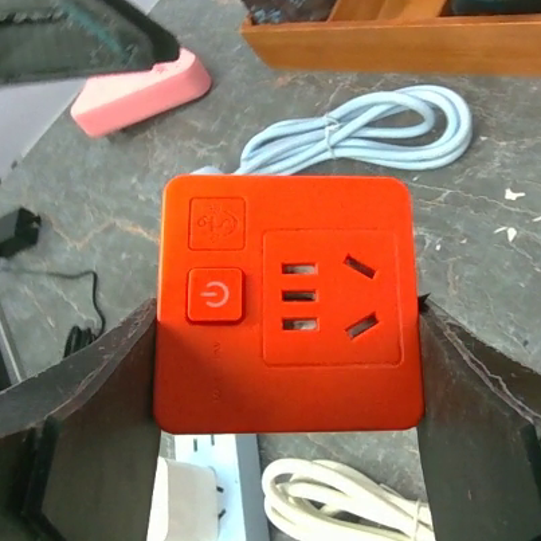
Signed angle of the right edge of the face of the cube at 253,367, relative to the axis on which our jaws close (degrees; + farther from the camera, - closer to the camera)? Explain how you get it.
Normal (right, down, forward): [0.04, -0.25, -0.97]
Line between the fingertips: [1.00, 0.00, -0.05]
Result: 5
